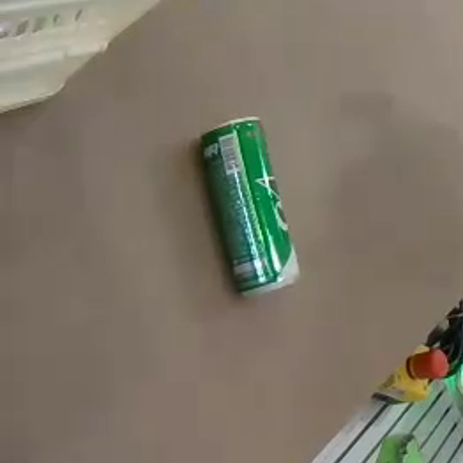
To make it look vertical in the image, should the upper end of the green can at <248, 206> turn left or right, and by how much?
Turn it 15° right

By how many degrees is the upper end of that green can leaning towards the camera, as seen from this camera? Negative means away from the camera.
-3

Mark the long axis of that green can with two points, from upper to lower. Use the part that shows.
<226, 122> and <273, 289>

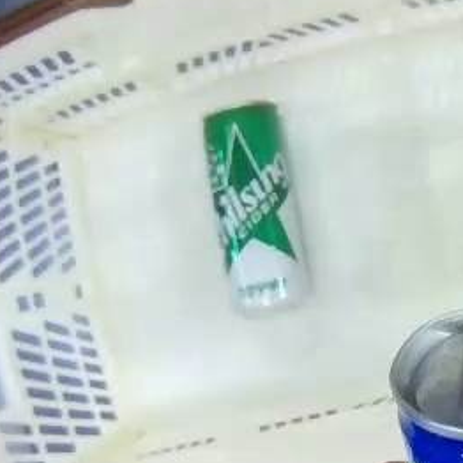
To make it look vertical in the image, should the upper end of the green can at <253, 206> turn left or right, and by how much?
Turn it 8° right

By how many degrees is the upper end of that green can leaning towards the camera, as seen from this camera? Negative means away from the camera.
-5

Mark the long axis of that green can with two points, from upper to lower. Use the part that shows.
<241, 104> and <270, 308>

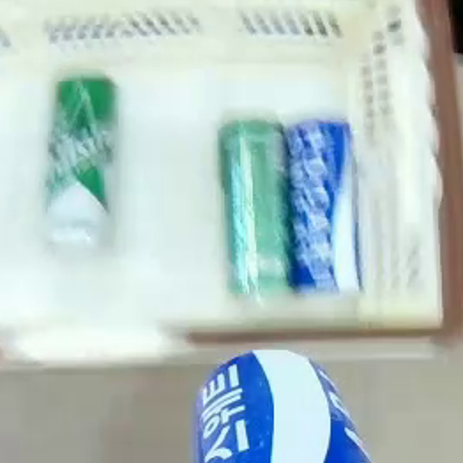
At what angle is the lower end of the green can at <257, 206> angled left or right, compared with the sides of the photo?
3° right

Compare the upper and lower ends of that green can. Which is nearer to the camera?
Lower

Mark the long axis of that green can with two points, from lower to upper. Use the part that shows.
<262, 294> and <253, 119>

